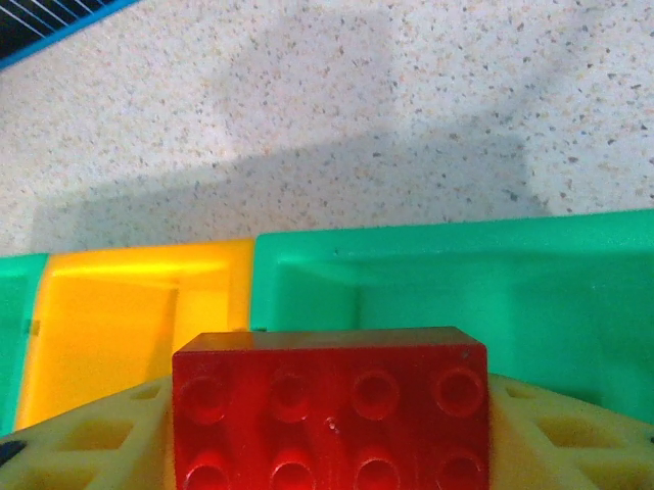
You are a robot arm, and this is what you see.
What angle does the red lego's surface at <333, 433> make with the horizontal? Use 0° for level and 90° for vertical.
26 deg
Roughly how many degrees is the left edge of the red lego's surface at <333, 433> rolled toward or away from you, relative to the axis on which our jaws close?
1 deg toward me
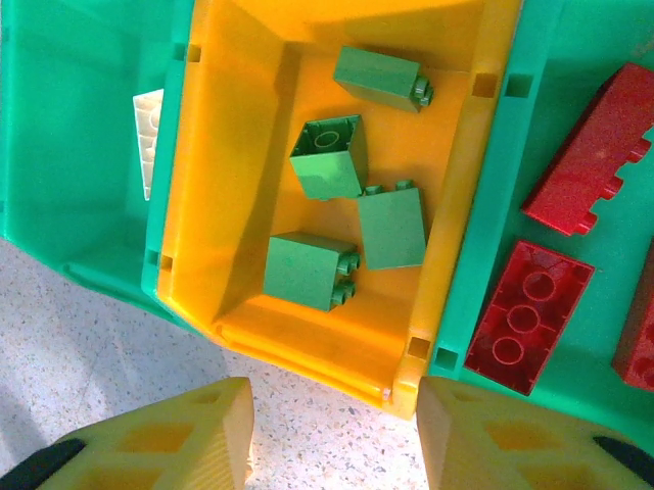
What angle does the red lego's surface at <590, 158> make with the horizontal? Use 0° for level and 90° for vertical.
1 deg
